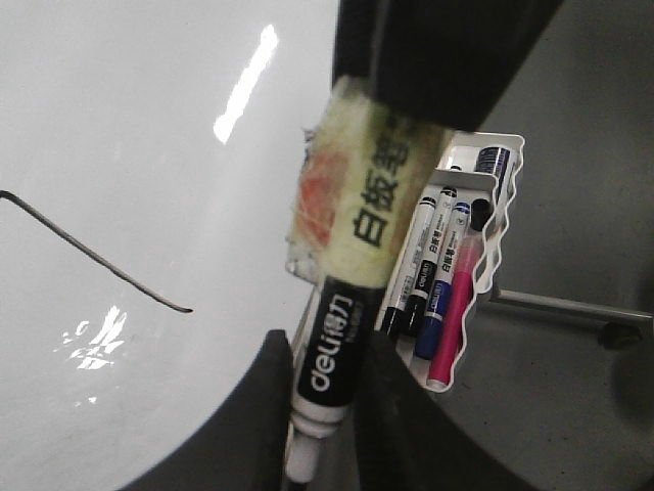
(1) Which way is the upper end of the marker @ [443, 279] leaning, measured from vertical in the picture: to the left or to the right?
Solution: To the right.
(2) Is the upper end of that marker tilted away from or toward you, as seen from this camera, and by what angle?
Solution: 23° away from me.
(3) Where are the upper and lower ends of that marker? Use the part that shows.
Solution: [462, 202] and [424, 358]
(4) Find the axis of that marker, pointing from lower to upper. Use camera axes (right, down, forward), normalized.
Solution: (0.32, -0.87, 0.38)
